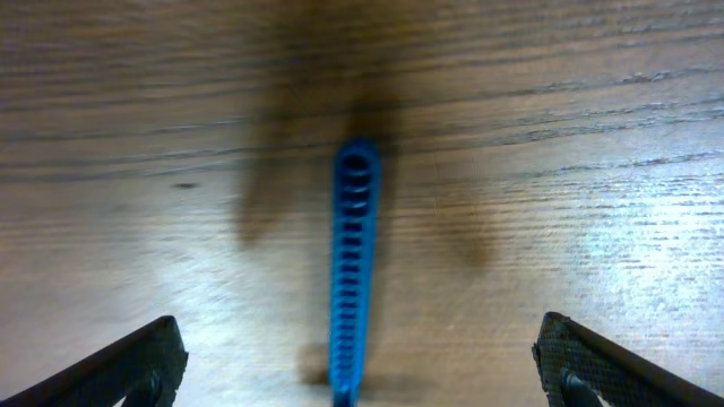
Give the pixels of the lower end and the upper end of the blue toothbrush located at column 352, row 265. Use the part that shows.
column 344, row 406 and column 358, row 139
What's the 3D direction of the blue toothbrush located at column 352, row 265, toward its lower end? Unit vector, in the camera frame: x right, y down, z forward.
x=-0.05, y=0.87, z=0.49
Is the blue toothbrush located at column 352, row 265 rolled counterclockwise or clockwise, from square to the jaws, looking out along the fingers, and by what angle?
3° clockwise.
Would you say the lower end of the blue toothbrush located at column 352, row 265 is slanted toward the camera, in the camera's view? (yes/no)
No.
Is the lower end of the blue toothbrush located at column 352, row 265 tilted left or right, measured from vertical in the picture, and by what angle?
3° left.
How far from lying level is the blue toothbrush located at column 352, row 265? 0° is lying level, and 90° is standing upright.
1°.
